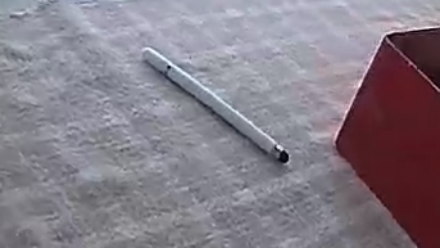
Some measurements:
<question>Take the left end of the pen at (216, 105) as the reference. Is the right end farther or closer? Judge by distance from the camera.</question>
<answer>Closer.</answer>
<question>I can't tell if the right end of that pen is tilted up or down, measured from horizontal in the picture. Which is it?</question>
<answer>Down.</answer>
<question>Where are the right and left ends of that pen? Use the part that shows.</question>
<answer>(287, 162) and (143, 50)</answer>
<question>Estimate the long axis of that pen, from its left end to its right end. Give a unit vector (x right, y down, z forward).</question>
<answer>x=0.77, y=0.57, z=-0.29</answer>
